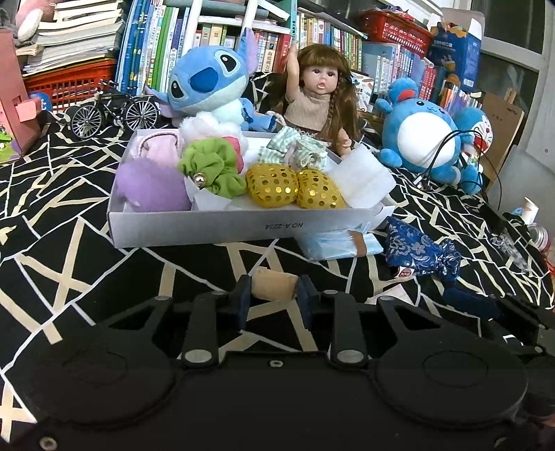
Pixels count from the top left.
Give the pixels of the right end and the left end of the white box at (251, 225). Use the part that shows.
(395, 215) and (108, 233)
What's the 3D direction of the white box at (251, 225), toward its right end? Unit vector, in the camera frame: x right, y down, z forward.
(0.92, -0.06, 0.39)
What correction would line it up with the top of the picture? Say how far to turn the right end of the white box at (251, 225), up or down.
Turn it down by 4°
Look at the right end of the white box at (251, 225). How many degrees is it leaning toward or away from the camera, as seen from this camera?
Away by 25°
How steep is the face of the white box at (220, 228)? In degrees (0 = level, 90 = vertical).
88°
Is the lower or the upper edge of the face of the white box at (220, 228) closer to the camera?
Upper
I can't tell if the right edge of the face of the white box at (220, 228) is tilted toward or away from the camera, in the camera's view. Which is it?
Away
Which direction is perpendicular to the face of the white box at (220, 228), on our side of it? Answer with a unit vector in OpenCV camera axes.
(0.34, 0.64, -0.69)
